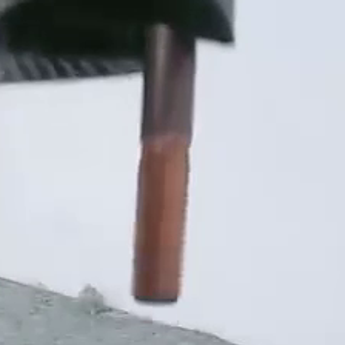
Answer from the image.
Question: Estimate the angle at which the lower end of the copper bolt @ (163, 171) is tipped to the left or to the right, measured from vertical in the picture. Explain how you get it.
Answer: Ends: lower (156, 302); upper (172, 25)
Result: 3° to the left

